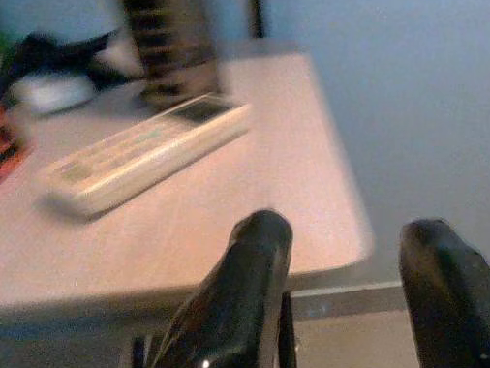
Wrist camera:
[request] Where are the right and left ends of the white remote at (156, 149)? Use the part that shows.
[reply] (246, 102) and (52, 204)
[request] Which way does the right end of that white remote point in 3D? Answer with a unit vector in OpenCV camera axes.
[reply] (0.65, -0.48, 0.59)
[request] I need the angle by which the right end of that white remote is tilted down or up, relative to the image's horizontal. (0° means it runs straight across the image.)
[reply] Up by 28 degrees
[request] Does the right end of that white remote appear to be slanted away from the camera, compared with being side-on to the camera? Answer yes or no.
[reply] Yes
